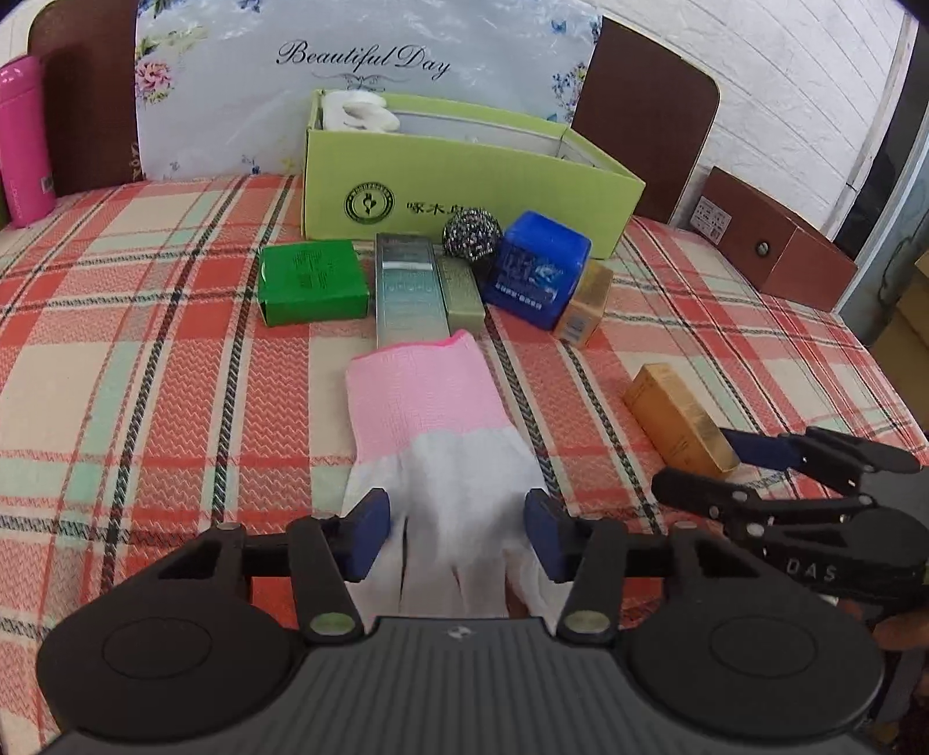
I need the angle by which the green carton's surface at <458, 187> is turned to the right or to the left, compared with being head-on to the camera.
16 degrees right
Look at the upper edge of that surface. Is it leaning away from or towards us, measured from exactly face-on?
towards
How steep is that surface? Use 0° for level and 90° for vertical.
89 degrees
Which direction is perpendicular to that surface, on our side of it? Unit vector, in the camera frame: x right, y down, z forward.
(0.25, 0.76, -0.60)
